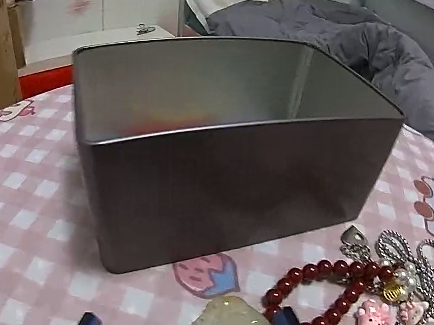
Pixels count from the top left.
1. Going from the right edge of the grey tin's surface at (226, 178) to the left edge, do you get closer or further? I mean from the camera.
Closer
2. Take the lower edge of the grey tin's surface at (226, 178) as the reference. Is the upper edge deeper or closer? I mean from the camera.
Closer
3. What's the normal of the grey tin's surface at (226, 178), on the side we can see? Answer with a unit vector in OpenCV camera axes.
(0.35, 0.61, -0.72)
